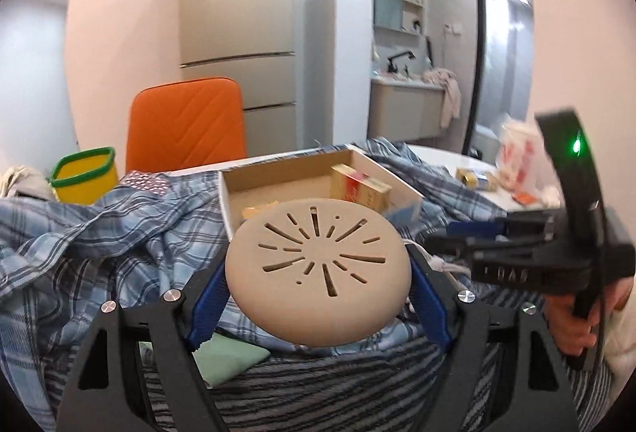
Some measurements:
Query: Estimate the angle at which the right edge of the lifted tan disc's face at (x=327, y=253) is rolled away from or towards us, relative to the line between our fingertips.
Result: 1 deg away from us
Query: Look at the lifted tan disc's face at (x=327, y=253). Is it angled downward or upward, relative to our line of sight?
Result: upward
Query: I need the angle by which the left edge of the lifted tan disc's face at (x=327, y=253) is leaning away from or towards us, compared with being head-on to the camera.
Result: 4 deg towards us
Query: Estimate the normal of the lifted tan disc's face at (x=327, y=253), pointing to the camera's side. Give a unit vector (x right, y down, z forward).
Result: [0.03, -0.79, -0.61]
